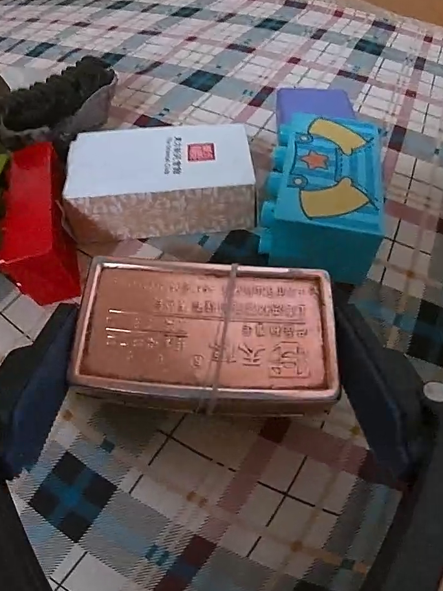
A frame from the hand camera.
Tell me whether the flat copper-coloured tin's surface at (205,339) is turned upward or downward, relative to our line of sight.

Upward.

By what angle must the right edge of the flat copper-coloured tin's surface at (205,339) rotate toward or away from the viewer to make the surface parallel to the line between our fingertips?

0 deg.

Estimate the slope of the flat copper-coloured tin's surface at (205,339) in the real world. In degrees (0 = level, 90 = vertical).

4 deg.

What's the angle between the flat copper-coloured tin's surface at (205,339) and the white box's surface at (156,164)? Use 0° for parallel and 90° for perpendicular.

4 deg.

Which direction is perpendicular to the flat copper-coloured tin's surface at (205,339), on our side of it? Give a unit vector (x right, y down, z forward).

x=0.04, y=-0.47, z=-0.88

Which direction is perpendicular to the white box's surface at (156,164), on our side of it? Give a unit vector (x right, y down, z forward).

x=-0.02, y=-0.46, z=-0.89

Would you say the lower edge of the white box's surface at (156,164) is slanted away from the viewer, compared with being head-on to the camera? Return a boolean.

False

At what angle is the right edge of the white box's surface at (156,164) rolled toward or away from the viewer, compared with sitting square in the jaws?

Toward the viewer by 4 deg.

